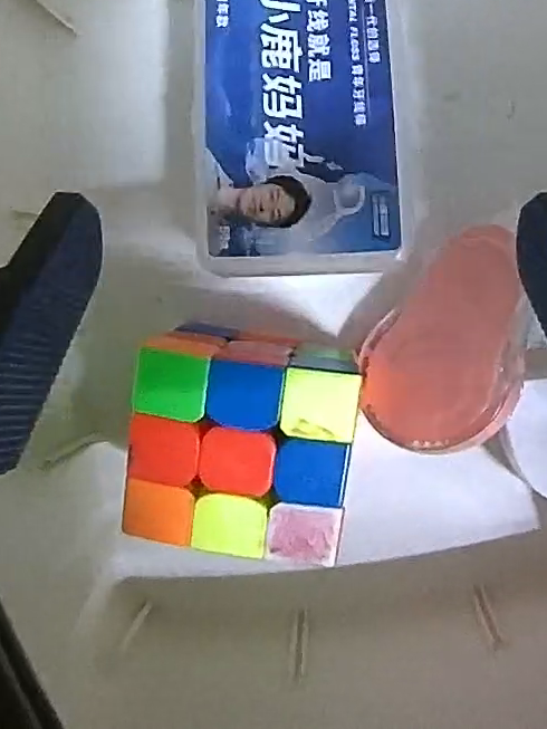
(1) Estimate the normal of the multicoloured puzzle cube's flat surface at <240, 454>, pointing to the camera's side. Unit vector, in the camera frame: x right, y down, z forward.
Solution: x=-0.07, y=0.16, z=-0.98
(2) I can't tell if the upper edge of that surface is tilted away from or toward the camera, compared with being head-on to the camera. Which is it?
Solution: Toward the camera.
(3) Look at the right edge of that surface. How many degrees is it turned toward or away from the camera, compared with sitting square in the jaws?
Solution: 3° toward the camera.
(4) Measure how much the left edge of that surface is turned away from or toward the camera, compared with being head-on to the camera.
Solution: 7° away from the camera.
